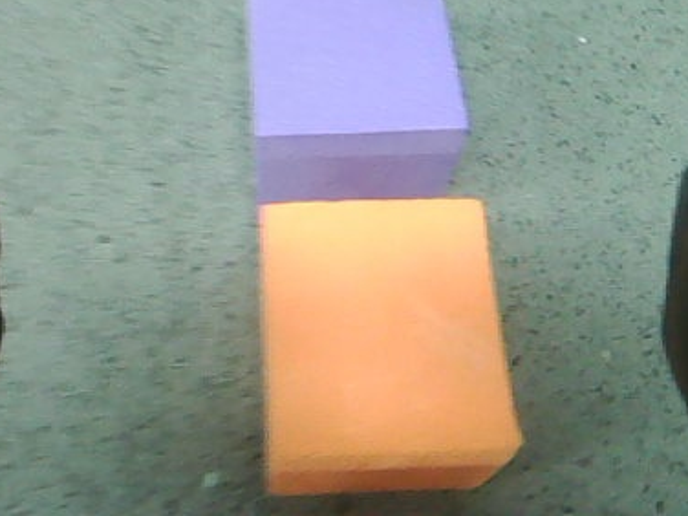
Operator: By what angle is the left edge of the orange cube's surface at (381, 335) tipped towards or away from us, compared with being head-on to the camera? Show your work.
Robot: Normal (right, down, forward): [0.07, -0.35, -0.93]
Result: Towards by 6 degrees
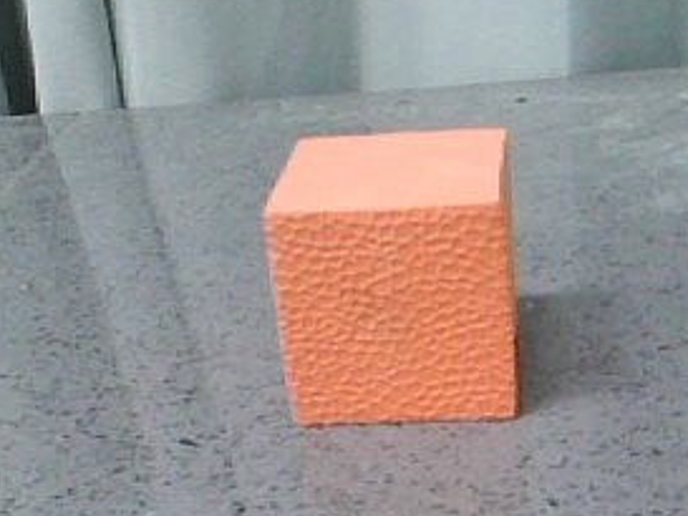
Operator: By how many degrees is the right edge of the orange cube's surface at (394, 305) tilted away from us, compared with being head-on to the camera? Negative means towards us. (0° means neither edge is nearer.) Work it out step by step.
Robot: Normal (right, down, forward): [-0.13, 0.39, -0.91]
Result: -6
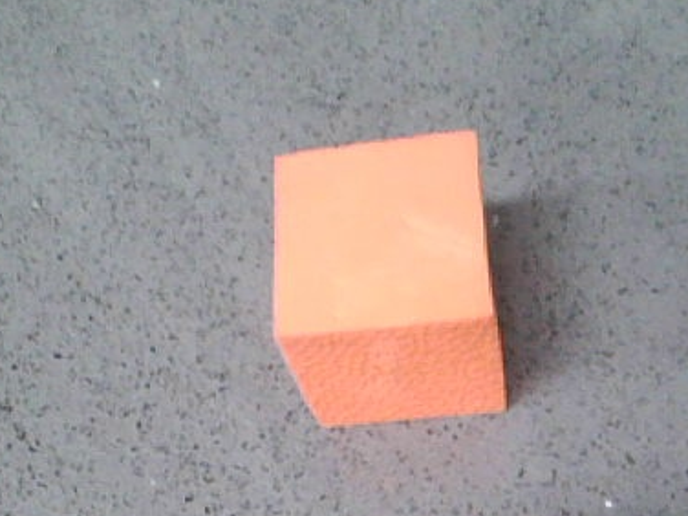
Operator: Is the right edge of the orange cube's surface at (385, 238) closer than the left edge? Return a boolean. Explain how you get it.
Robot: Normal (right, down, forward): [-0.19, -0.56, -0.80]
Result: True
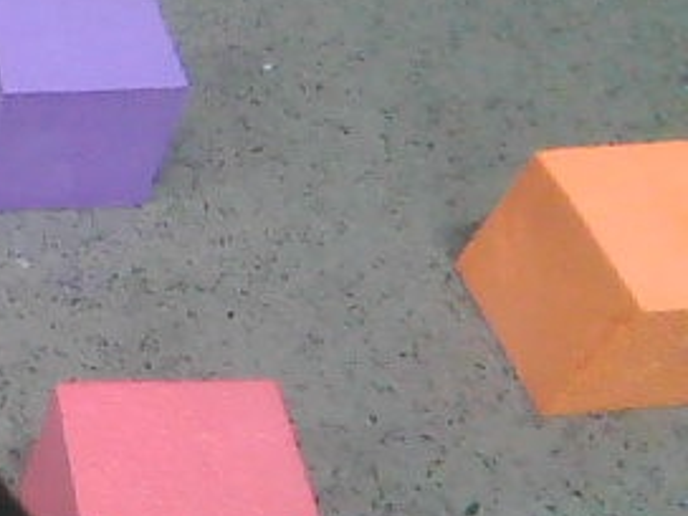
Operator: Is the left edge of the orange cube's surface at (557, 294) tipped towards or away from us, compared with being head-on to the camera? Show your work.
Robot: Normal (right, down, forward): [-0.88, 0.10, -0.47]
Result: Away
